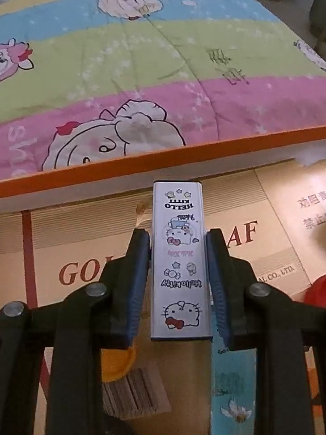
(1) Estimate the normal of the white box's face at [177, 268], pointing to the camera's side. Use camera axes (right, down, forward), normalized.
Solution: [0.08, -0.43, -0.90]
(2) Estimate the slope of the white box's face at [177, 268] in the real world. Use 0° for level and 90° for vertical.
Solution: 3 degrees
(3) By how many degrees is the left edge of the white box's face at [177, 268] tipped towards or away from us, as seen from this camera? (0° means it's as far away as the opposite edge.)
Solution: 8 degrees towards us
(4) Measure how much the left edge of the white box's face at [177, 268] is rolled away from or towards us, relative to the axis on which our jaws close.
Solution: 7 degrees towards us
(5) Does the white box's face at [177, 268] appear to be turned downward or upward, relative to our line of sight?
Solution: upward
